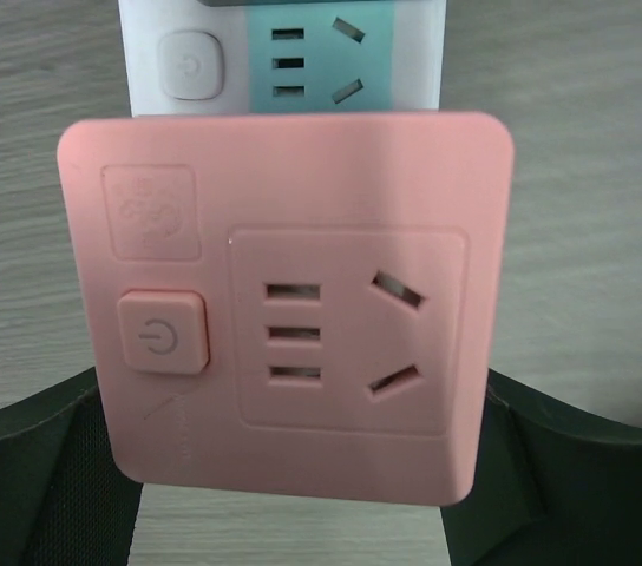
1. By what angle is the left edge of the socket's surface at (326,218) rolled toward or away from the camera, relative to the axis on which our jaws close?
away by 7°
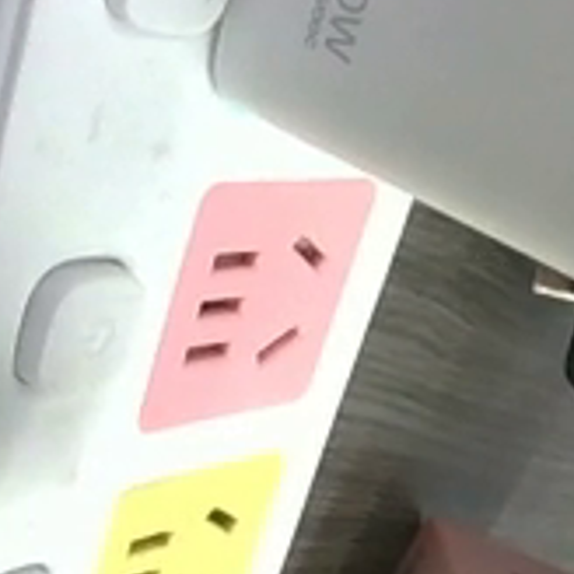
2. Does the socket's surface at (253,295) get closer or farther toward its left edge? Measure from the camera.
closer
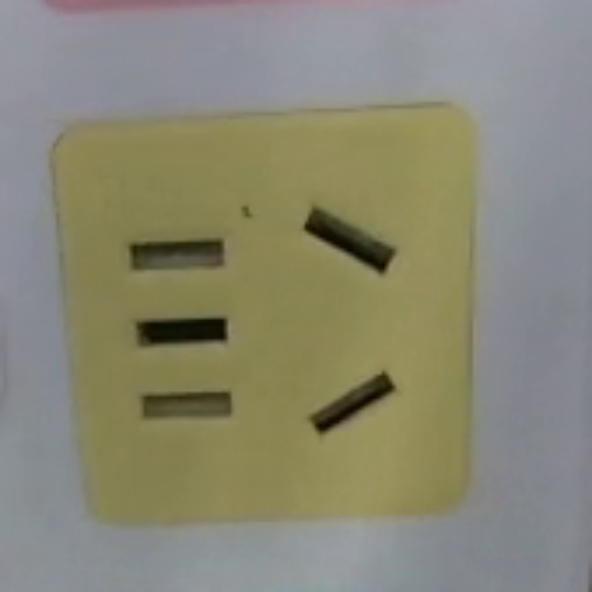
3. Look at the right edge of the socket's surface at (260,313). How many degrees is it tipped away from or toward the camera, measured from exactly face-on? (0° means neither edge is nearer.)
toward by 2°
